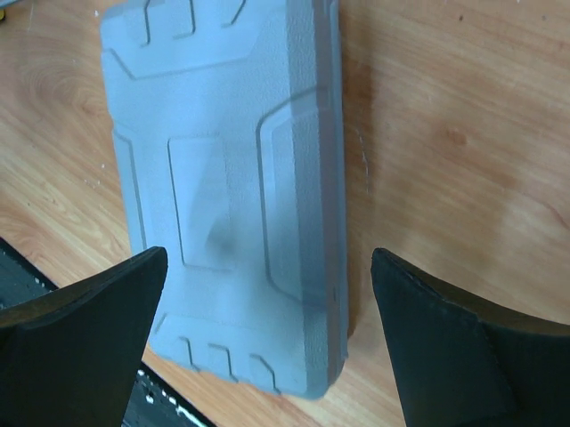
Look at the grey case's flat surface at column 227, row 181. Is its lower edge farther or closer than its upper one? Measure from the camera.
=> farther
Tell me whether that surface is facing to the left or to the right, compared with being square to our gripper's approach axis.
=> to the left
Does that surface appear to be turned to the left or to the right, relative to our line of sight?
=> to the left
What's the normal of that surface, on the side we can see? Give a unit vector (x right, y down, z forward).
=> x=-0.41, y=0.22, z=-0.89
